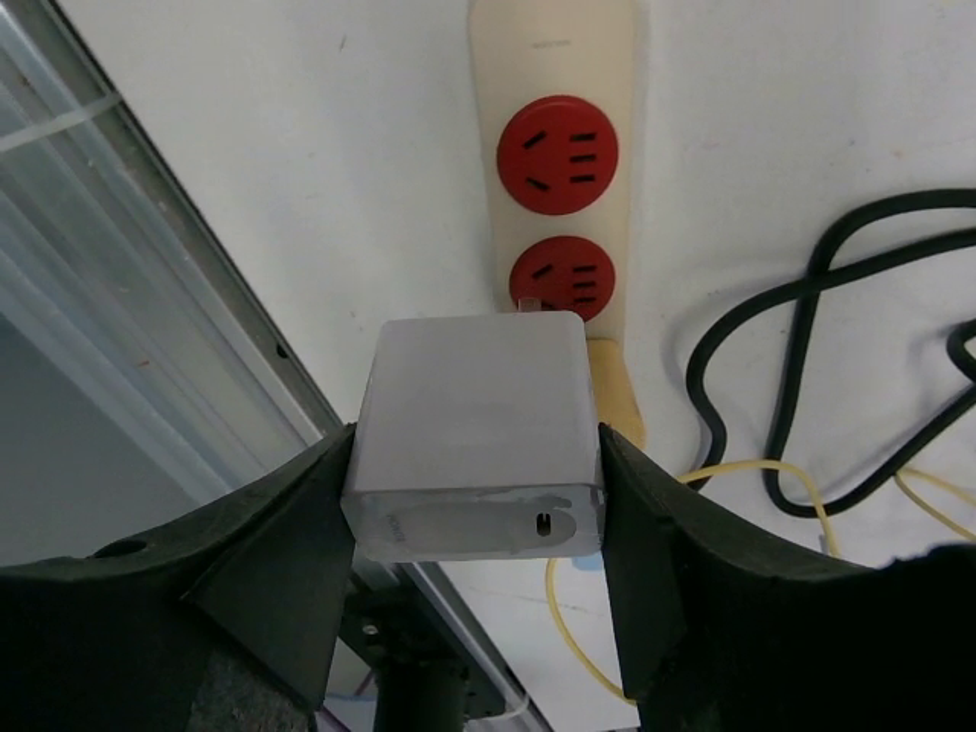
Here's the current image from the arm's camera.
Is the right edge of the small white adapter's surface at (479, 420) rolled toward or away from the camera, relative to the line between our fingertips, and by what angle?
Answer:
4 deg toward
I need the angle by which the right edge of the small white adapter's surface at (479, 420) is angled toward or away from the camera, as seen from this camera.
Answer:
7 deg toward
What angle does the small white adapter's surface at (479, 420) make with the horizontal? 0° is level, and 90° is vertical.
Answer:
86 deg
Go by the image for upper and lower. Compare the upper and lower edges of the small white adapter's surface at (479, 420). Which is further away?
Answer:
Upper
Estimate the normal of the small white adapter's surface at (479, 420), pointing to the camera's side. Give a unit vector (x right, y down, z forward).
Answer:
x=-0.08, y=-0.72, z=-0.69
